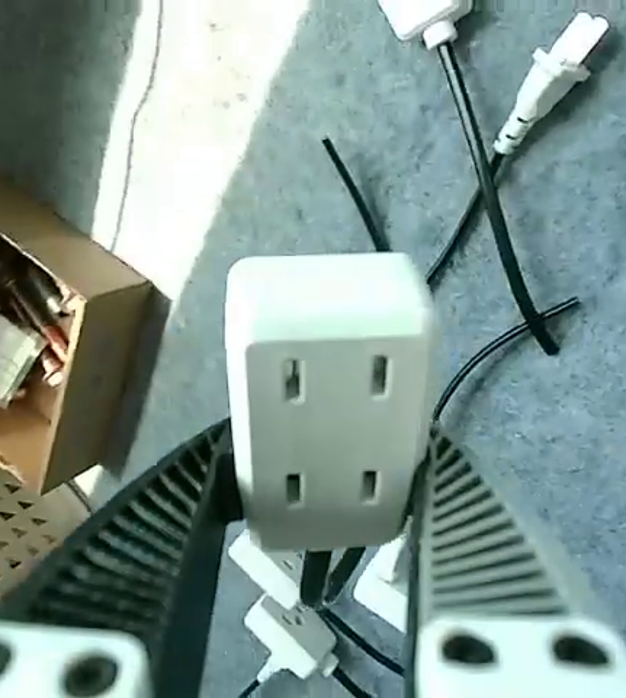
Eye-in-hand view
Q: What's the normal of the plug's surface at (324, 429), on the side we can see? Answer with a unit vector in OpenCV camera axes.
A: [0.05, 0.54, -0.84]
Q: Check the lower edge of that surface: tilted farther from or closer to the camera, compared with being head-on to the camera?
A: farther from the camera
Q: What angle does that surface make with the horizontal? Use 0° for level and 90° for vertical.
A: 38 degrees
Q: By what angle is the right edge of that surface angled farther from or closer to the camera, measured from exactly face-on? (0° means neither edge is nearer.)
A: 5 degrees farther from the camera
